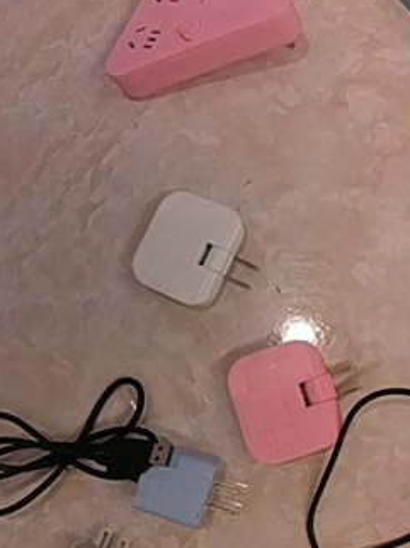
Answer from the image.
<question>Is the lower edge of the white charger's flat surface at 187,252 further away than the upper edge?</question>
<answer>No.</answer>
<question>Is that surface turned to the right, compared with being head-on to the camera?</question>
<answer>No.</answer>
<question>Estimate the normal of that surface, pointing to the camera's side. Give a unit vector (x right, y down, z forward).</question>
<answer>[-0.21, -0.19, -0.96]</answer>
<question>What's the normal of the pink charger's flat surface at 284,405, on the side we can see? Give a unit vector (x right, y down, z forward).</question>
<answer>[-0.23, -0.22, -0.95]</answer>
